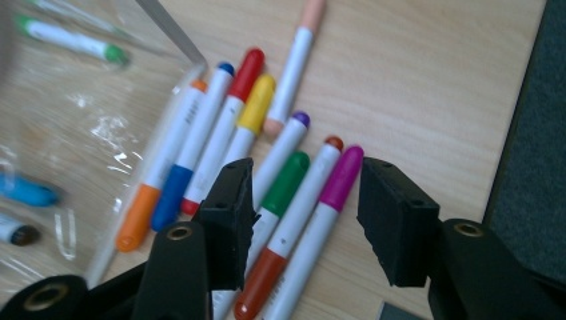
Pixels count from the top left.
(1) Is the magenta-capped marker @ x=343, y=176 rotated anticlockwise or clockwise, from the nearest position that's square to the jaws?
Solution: clockwise
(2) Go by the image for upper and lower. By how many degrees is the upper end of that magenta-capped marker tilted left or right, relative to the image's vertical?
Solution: 27° right
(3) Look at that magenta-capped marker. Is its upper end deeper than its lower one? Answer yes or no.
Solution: yes
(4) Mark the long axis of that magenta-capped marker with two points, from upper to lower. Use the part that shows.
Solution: x=359, y=146 and x=328, y=206
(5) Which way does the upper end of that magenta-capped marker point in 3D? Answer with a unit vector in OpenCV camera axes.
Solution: (0.48, -0.84, 0.23)
